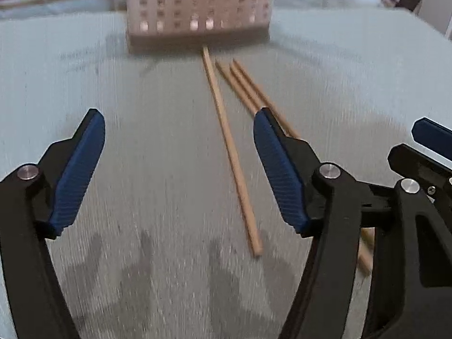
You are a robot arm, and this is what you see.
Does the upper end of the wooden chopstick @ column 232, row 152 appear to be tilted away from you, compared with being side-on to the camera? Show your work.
Ends: upper column 203, row 46; lower column 258, row 256
Axis, lower to upper (right, down, forward): x=-0.19, y=-0.81, z=0.55
Result: yes
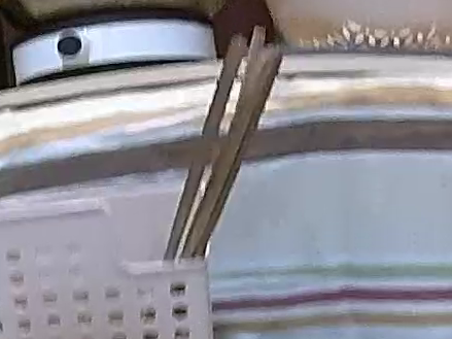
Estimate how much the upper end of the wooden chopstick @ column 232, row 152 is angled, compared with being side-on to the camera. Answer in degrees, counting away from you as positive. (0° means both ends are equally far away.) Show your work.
Ends: upper column 273, row 45; lower column 190, row 259
Axis, lower to upper (right, down, forward): x=0.32, y=-0.82, z=-0.47
Result: -27
